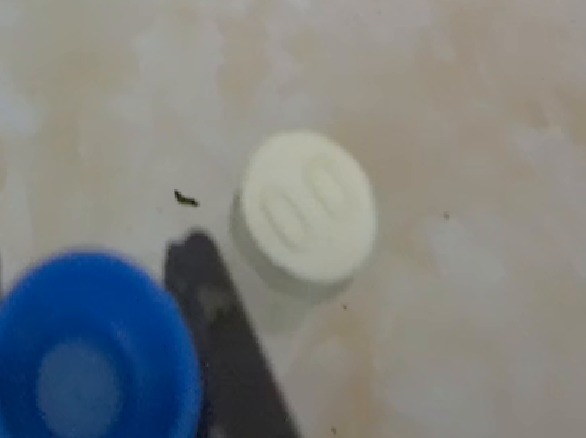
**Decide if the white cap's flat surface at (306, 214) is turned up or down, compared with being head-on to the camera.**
Up.

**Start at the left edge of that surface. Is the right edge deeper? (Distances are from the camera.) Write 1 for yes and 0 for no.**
1

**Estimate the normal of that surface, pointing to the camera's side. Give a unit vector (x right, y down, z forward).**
(0.25, -0.29, -0.92)

